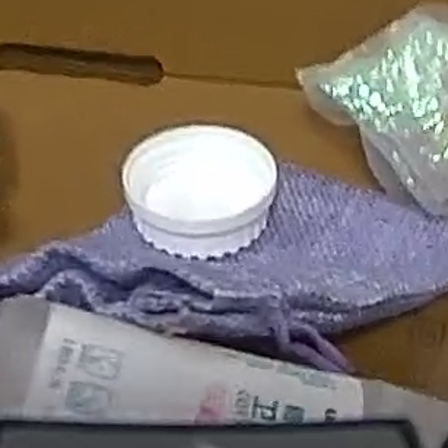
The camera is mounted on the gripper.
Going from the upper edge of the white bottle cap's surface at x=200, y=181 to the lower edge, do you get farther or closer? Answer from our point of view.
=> closer
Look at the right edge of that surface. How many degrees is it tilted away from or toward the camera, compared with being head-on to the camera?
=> toward the camera by 4 deg
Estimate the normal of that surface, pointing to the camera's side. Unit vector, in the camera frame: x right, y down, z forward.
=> x=-0.03, y=-0.70, z=-0.71
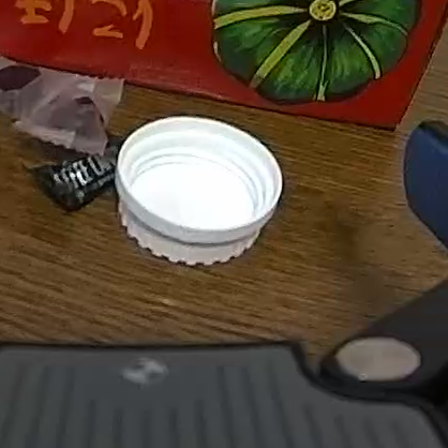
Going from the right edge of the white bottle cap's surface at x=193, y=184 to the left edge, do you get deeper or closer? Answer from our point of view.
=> closer
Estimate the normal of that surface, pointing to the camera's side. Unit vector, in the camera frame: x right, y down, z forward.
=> x=0.17, y=-0.60, z=-0.78
